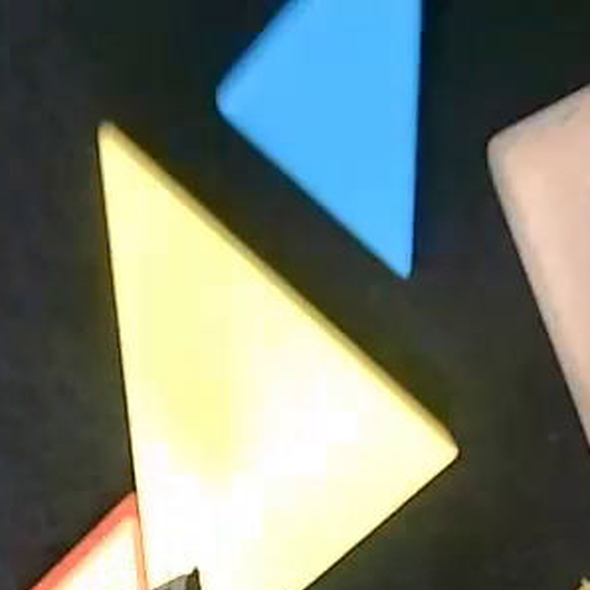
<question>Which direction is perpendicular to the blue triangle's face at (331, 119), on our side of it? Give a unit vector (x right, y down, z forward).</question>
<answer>(0.14, 0.32, -0.93)</answer>
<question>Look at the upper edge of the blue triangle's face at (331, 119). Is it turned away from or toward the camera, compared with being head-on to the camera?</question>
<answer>toward</answer>
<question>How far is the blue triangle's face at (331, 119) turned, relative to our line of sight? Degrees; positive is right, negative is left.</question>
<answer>10</answer>
